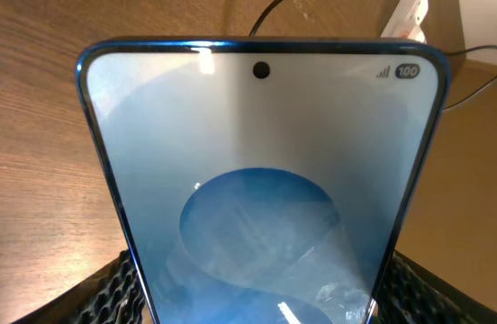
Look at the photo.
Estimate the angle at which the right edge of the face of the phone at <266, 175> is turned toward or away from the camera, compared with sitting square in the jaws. 1 degree toward the camera
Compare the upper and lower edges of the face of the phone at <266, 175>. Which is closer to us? The upper edge
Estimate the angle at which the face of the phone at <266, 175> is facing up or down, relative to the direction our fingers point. 2 degrees down
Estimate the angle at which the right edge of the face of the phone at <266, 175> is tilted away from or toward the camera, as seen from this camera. 1 degree toward the camera
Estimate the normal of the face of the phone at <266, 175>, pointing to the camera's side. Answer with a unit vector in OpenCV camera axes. (-0.06, 0.48, -0.88)
